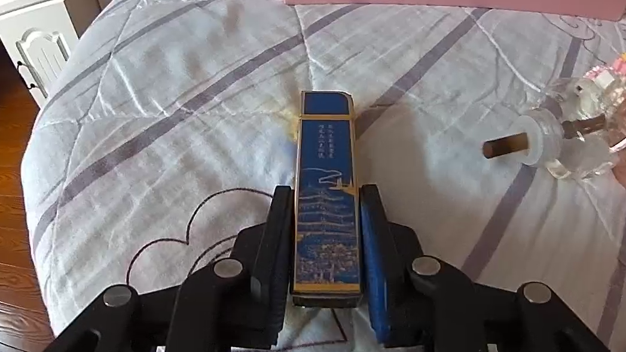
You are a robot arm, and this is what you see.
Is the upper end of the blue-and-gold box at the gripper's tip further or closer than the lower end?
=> further
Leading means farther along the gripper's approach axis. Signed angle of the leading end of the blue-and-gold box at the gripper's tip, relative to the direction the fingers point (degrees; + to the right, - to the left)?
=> 0
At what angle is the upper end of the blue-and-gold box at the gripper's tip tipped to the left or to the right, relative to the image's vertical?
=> left by 1 degree
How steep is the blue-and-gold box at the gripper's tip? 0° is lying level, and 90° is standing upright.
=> 4 degrees
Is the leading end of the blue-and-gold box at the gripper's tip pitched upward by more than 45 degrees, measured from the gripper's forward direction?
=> no
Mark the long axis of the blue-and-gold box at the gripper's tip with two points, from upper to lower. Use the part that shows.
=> (326, 90) and (330, 306)
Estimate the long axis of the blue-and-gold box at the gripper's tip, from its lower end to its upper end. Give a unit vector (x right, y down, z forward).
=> x=0.01, y=-0.79, z=0.61
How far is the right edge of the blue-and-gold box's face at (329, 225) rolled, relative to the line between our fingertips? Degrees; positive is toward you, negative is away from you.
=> 0
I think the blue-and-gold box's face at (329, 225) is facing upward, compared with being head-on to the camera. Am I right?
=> yes
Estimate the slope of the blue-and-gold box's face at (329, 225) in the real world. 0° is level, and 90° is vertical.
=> 4 degrees
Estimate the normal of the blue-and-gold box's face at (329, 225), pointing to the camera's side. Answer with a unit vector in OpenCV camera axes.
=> x=-0.01, y=-0.61, z=-0.79
